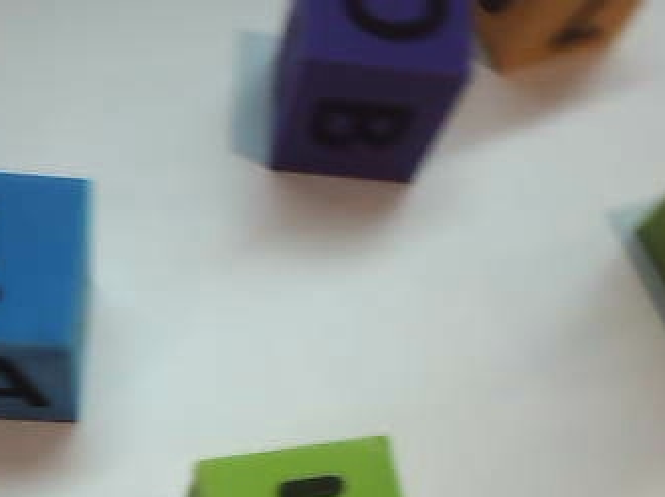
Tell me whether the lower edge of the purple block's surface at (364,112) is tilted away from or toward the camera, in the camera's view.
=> Away from the camera.
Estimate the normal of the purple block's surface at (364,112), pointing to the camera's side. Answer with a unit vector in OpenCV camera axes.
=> [0.02, 0.83, -0.56]
